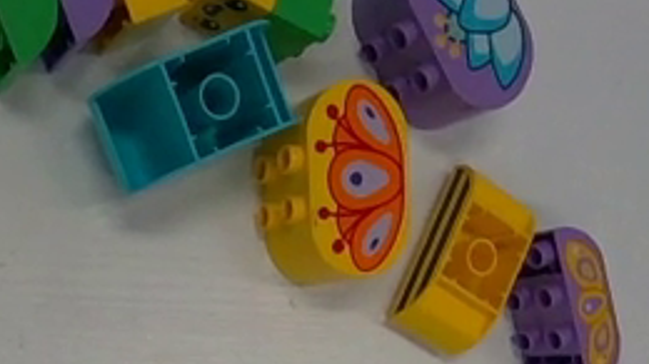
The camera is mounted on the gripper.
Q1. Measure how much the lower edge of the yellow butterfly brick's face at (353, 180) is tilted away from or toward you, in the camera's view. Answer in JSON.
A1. {"direction": "toward", "degrees": 11}

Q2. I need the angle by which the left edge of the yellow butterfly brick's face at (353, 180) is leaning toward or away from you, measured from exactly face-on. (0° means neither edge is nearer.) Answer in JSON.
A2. {"direction": "toward", "degrees": 33}

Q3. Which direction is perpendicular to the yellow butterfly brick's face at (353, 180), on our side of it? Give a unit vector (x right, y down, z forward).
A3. (0.51, -0.17, -0.84)

